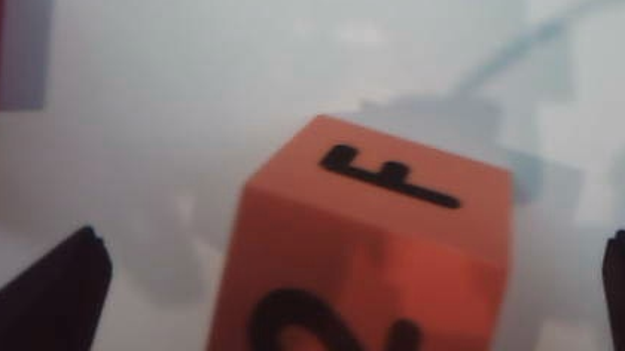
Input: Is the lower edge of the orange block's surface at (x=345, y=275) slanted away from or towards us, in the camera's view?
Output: Away.
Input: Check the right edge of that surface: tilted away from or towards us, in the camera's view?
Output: Towards.
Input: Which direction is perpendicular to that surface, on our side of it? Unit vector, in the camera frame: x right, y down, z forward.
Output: (-0.28, 0.29, -0.91)
